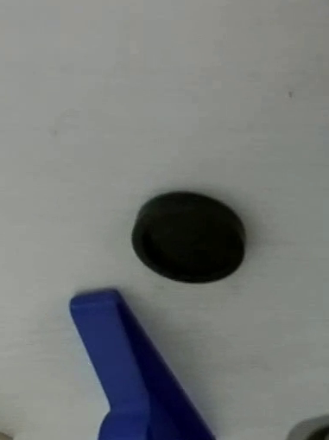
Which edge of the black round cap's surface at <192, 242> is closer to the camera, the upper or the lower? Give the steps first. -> Normal (right, down, forward): (-0.19, 0.63, -0.75)
Result: upper
